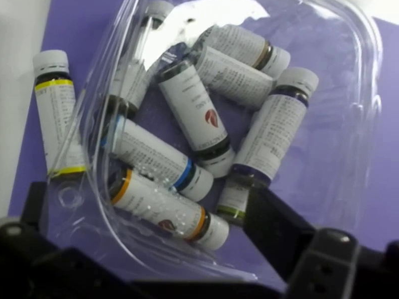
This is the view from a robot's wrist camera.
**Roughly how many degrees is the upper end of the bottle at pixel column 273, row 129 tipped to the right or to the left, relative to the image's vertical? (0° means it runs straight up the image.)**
Right by 27 deg.

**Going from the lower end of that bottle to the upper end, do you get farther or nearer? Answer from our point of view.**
Farther.

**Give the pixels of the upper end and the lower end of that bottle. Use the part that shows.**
column 305, row 68 and column 244, row 185

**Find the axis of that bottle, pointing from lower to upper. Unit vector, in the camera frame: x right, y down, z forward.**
(0.44, -0.84, 0.33)

